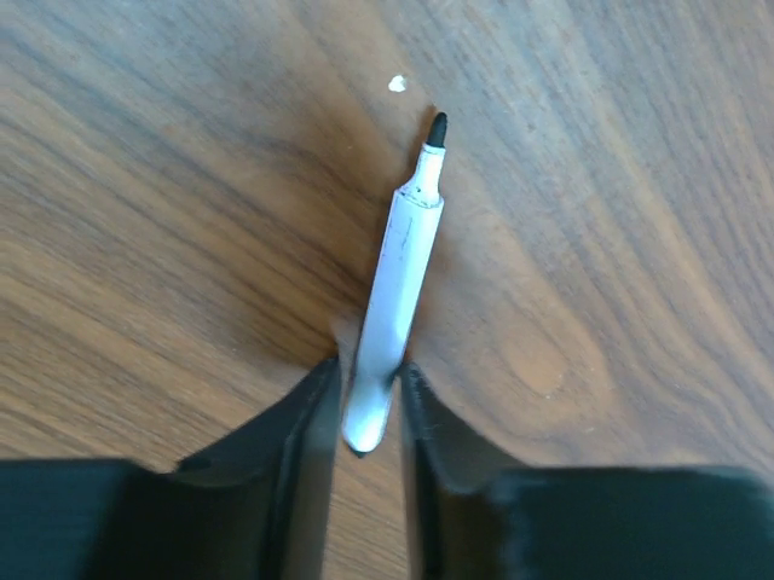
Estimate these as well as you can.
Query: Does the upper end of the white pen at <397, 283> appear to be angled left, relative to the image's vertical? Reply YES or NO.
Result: NO
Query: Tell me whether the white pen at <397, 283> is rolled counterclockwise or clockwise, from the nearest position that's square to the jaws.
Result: clockwise
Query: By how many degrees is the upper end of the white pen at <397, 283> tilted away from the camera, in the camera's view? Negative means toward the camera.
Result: -30
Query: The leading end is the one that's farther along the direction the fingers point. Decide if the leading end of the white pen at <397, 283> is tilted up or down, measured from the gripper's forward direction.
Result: up
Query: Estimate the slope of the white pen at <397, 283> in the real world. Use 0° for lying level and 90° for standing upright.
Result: 3 degrees
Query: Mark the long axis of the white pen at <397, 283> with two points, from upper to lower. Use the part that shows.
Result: <441, 112> and <354, 452>
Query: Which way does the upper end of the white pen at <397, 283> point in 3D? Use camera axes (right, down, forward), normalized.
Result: (0.21, -0.86, -0.46)
